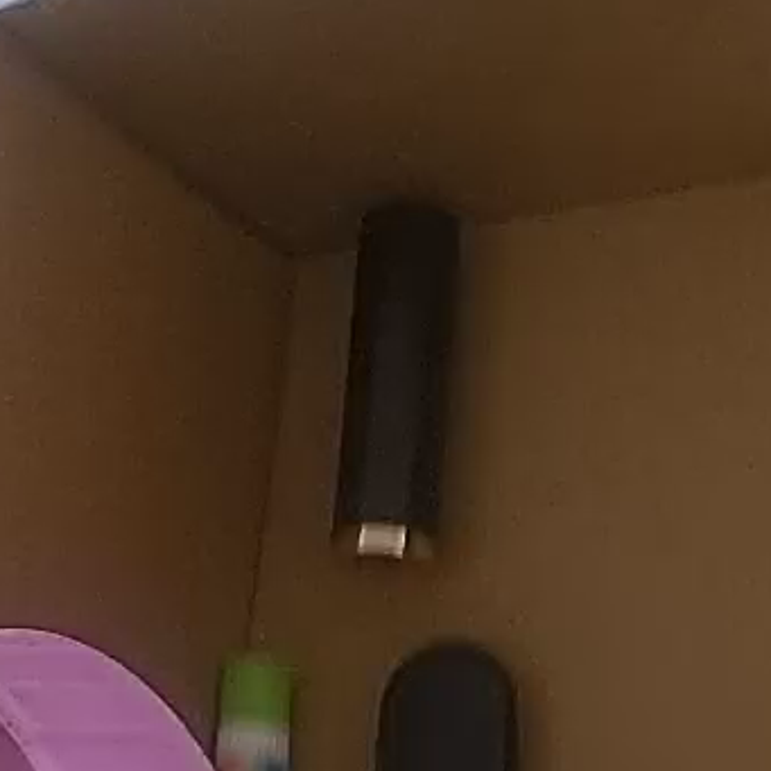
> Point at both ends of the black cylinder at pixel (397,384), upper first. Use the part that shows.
(406,201) and (386,568)
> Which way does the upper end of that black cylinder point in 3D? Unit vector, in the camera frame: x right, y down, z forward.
[0.06, -0.93, 0.37]
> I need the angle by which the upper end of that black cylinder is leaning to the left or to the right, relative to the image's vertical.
3° right
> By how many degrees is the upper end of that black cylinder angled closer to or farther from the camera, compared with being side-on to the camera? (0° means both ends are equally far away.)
22° farther
